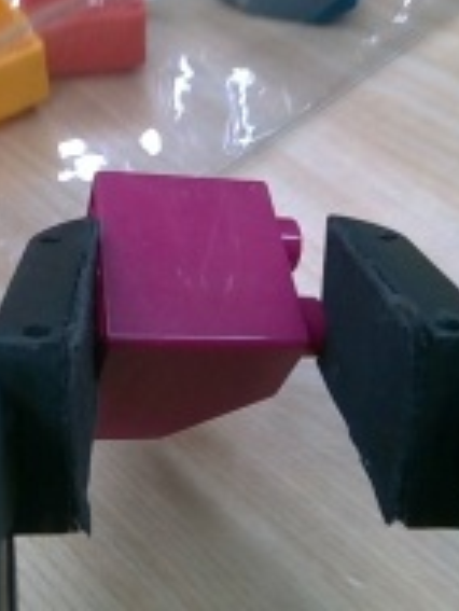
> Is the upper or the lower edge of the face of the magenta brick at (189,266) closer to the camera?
The lower edge.
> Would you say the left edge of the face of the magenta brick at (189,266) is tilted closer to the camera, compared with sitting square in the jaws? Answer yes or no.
Yes.
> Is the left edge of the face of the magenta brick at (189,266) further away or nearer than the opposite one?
Nearer.
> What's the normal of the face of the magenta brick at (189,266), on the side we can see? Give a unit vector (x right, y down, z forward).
[0.25, -0.54, -0.80]
